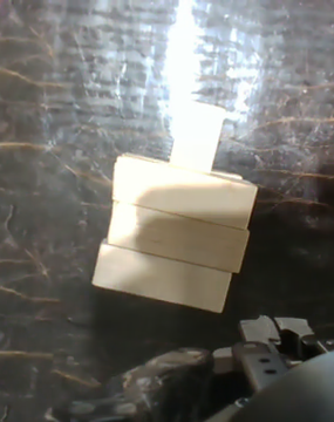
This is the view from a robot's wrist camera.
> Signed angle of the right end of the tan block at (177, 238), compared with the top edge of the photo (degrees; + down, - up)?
12
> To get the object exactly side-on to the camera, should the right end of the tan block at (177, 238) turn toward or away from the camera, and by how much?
turn it 2° toward the camera
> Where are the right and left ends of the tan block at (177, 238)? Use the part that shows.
(244, 253) and (109, 223)
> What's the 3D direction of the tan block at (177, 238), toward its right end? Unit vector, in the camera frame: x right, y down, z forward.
[0.98, 0.22, 0.01]
